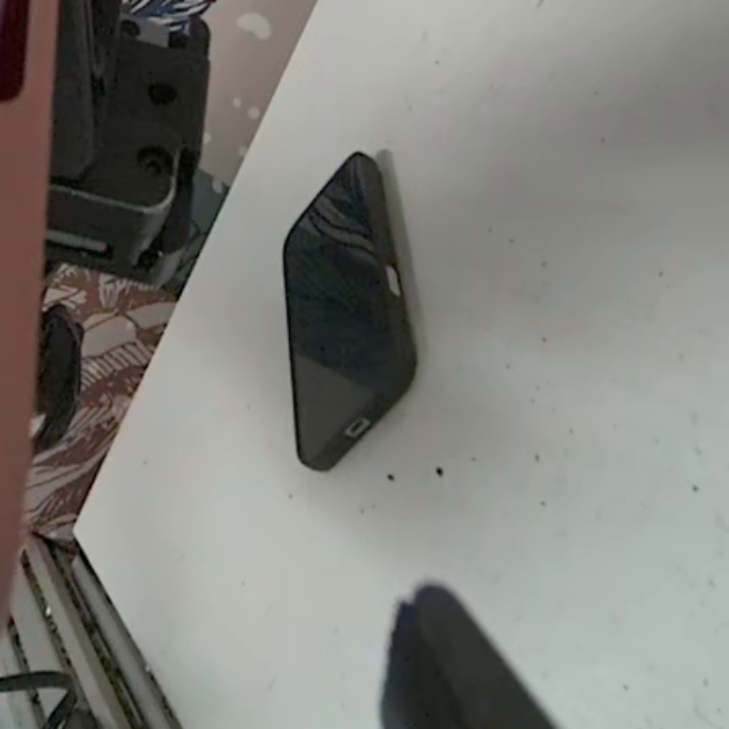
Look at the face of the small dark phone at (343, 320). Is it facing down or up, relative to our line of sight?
Up
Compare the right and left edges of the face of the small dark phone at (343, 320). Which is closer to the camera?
Right
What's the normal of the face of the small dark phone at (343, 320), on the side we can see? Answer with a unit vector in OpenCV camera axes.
(-0.78, -0.38, -0.50)
